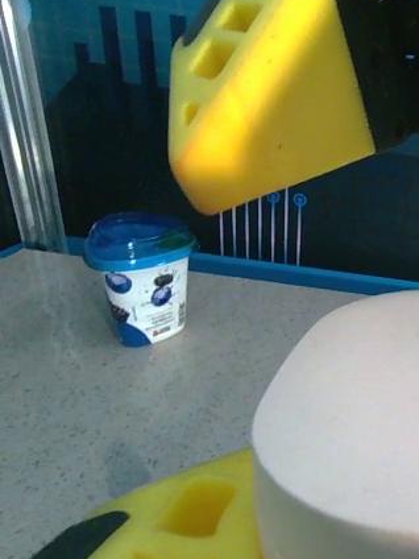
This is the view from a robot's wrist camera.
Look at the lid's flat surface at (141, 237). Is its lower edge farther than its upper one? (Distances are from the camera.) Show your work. Normal (right, down, forward): [0.02, -0.77, -0.63]
Result: Nope
